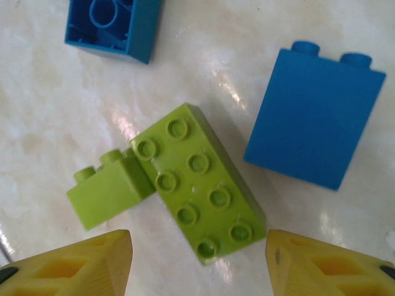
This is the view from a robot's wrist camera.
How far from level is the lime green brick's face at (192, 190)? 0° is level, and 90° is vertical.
5°
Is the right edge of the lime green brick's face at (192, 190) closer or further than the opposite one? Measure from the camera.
closer
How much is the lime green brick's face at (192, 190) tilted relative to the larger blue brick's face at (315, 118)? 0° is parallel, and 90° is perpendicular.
6°
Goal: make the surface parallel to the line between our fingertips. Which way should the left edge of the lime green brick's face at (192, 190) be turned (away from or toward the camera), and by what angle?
turn it toward the camera by 10°
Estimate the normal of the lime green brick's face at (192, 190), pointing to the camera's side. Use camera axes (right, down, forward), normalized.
(-0.17, 0.07, -0.98)
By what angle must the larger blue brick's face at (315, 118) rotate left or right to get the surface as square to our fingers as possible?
turn it right by 16°
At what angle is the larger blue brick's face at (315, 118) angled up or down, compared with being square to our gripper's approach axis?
up by 19°
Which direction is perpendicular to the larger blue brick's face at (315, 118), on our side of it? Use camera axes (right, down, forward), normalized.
(-0.26, 0.10, -0.96)
